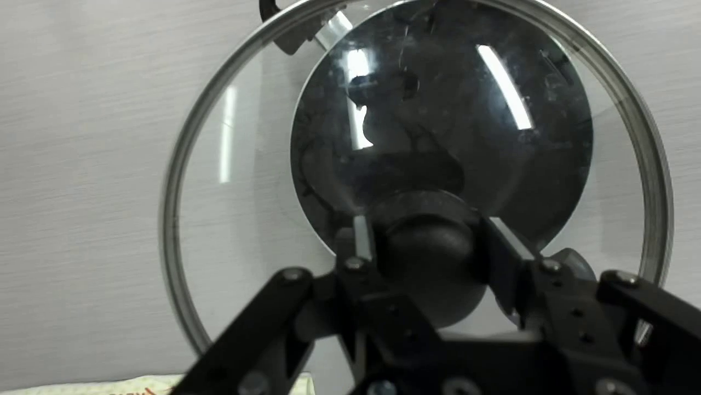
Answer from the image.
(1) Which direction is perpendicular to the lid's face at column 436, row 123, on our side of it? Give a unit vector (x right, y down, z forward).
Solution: (-0.02, 0.15, -0.99)
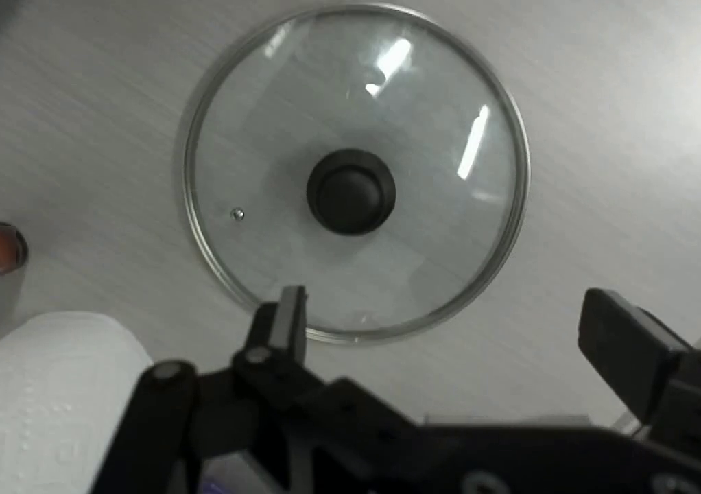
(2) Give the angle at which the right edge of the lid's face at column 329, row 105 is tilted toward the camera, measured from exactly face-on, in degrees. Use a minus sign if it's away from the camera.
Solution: 6
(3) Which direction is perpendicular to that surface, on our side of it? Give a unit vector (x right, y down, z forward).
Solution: (-0.06, 0.29, -0.96)
